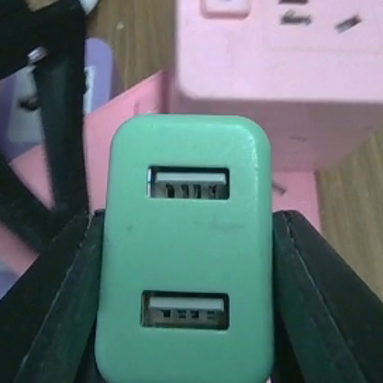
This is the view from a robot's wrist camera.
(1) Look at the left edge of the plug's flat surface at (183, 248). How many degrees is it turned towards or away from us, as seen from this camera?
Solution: 1° away.
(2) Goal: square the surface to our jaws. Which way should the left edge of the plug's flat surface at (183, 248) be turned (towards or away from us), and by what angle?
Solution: Turn it 1° towards us.
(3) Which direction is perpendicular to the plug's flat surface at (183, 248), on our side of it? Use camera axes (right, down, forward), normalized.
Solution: x=-0.01, y=-0.09, z=-1.00
